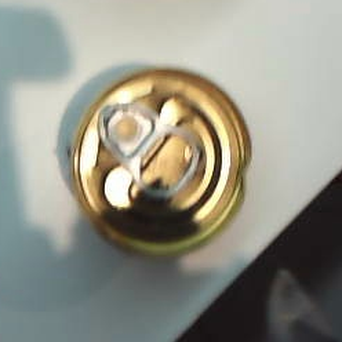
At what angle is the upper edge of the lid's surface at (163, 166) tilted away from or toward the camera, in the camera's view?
5 degrees toward the camera
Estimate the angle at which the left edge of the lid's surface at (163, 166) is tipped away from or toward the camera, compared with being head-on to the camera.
9 degrees toward the camera
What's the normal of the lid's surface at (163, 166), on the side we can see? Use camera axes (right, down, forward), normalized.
x=0.17, y=0.09, z=-0.98
